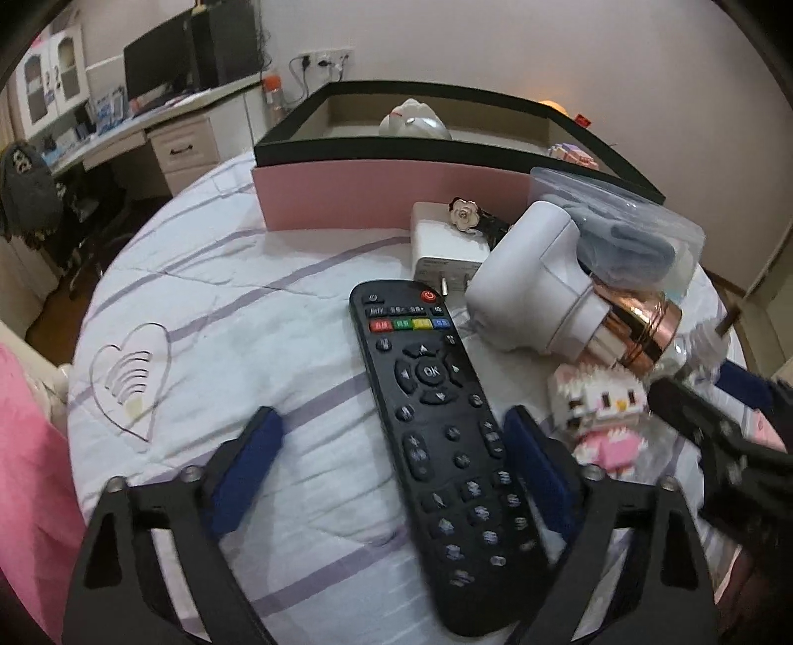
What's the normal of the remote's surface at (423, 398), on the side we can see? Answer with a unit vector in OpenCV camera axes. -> [0.11, -0.63, -0.77]
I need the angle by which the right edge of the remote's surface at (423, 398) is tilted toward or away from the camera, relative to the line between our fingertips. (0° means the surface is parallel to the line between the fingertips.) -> 4 degrees away from the camera
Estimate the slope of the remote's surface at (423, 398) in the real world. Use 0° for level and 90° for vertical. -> 4 degrees
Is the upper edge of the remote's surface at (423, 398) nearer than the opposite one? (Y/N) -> N
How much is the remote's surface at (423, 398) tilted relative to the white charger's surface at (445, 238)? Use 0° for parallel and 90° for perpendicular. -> 6 degrees
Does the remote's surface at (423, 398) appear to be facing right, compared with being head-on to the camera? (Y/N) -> Y
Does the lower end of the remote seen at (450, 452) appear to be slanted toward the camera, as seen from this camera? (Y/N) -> Y
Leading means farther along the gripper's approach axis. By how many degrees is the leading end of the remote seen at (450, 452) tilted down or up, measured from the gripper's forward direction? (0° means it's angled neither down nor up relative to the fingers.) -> 35 degrees up
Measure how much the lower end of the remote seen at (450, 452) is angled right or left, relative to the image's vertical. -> 21 degrees right
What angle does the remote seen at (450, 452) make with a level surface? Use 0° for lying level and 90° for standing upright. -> 4 degrees
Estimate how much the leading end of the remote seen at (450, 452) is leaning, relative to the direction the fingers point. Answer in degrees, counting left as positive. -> 19
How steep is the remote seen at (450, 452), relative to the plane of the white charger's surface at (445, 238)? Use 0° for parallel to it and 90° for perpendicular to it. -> 5 degrees
